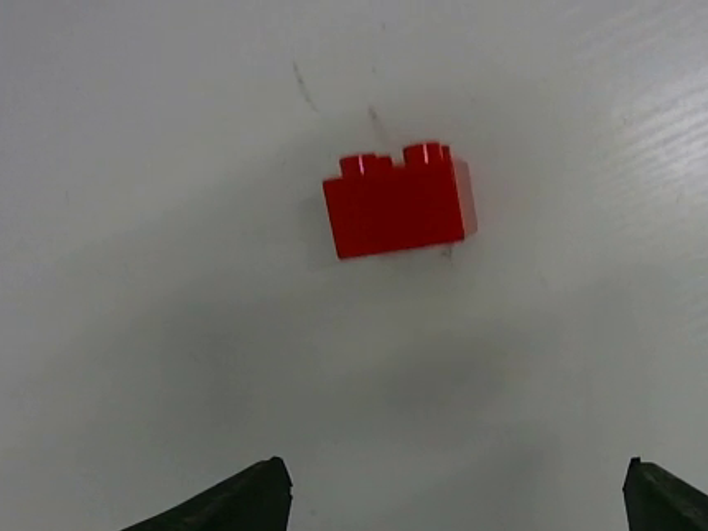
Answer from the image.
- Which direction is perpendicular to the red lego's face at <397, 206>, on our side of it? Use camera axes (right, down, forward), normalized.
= x=-0.26, y=0.14, z=-0.96
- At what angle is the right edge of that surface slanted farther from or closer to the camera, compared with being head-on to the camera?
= closer by 11°
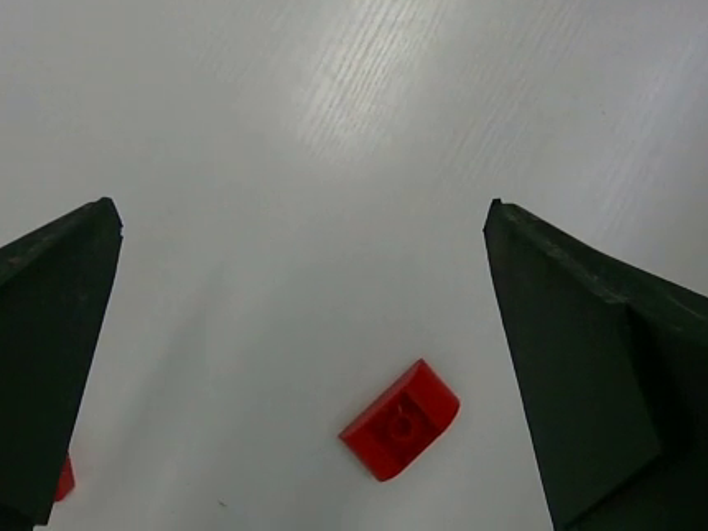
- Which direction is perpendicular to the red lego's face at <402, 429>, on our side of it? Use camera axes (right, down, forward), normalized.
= x=-0.01, y=0.08, z=-1.00
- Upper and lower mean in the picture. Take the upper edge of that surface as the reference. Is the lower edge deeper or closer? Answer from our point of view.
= deeper
